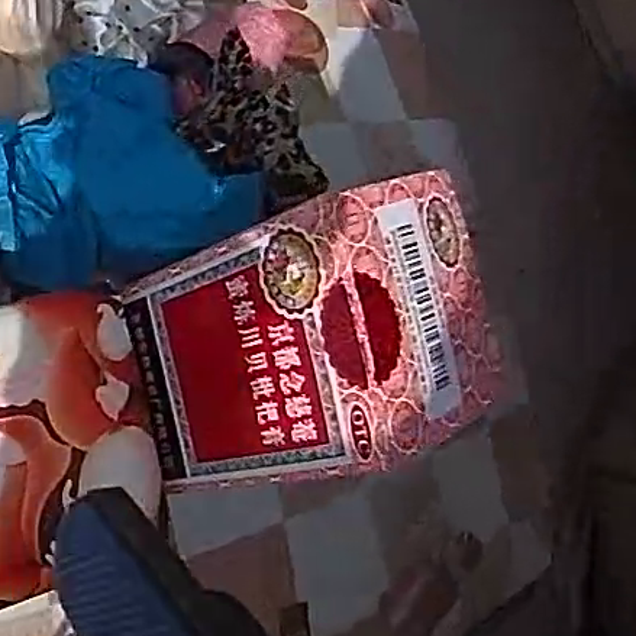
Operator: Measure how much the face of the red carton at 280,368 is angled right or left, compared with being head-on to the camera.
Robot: 42° left
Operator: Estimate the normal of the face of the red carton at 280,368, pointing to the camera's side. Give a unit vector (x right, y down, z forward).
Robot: (-0.62, 0.19, -0.76)
